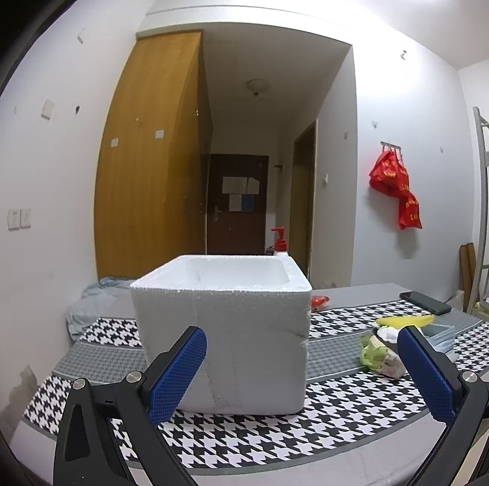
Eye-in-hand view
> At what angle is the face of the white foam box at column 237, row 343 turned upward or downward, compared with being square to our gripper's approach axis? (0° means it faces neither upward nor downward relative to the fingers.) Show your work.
Normal (right, down, forward): x=-0.07, y=0.12, z=-0.99
Fingers: x=0.23, y=-0.19, z=0.96
Result: up by 4°
